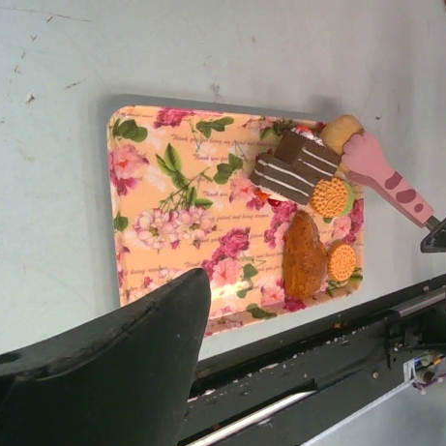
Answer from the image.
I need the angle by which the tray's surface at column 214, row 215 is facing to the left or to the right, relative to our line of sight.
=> 27 degrees right
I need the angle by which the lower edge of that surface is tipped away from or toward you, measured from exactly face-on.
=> 4 degrees away
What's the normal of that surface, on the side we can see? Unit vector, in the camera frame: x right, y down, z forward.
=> [0.47, 0.07, -0.88]
